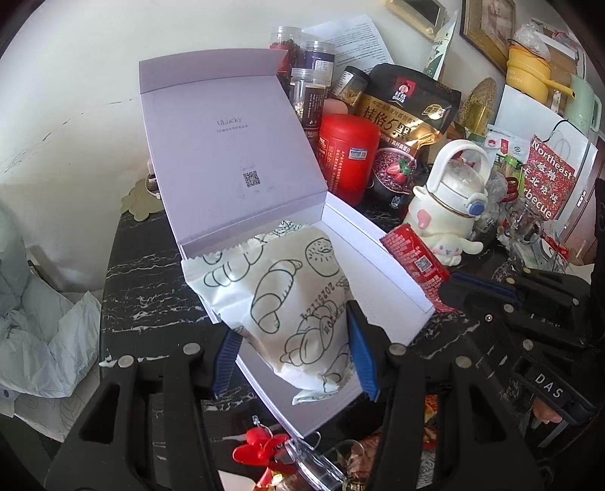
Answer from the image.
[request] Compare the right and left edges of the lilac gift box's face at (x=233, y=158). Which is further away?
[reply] right
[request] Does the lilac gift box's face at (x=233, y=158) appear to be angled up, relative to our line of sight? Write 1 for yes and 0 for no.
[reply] 1
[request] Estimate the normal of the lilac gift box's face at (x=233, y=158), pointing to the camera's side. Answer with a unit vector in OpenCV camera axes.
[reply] [0.49, -0.11, -0.87]
